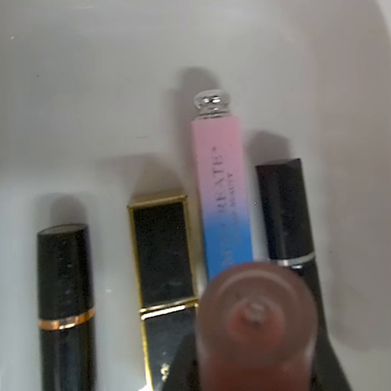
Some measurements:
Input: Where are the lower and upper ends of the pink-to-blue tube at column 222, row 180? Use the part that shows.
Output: column 234, row 276 and column 211, row 89
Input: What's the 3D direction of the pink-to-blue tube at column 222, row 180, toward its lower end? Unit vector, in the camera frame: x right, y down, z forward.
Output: [0.14, 0.99, 0.09]
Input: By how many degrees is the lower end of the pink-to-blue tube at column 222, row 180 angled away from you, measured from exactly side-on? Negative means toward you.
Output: 4
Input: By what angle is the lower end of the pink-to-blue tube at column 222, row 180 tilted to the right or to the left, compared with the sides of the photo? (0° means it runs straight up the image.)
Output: 7° to the right
